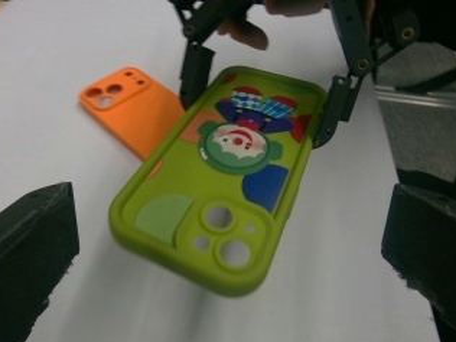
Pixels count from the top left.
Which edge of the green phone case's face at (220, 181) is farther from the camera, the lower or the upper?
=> Upper
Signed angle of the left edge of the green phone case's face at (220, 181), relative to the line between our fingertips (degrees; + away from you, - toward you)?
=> -1
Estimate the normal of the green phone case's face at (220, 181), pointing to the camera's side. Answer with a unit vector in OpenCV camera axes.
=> x=0.07, y=-0.65, z=-0.76
